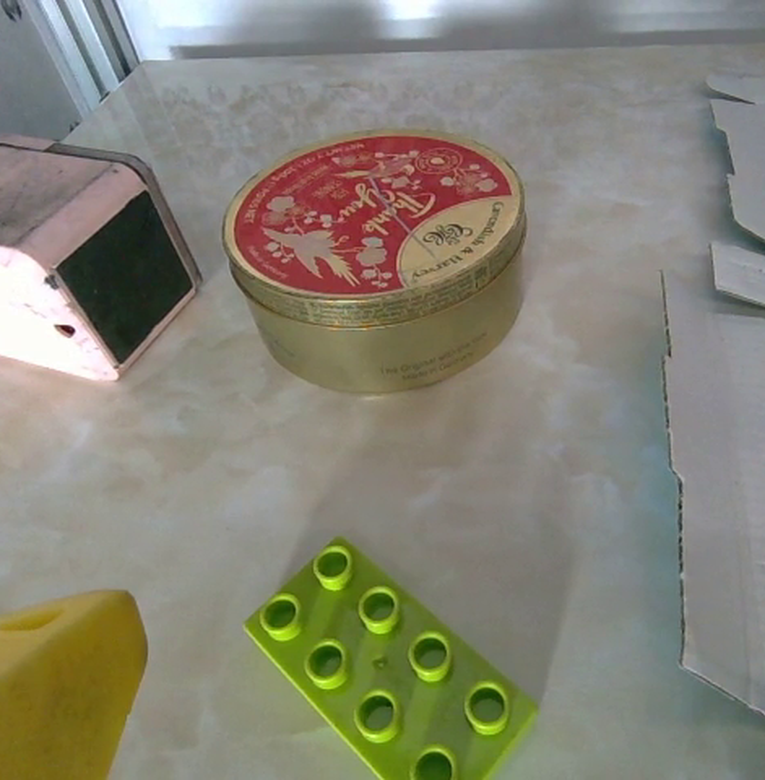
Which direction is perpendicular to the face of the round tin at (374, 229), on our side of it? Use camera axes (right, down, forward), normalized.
x=-0.13, y=-0.64, z=-0.76
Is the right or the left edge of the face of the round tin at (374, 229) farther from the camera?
Left.
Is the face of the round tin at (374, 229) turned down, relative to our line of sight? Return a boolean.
False
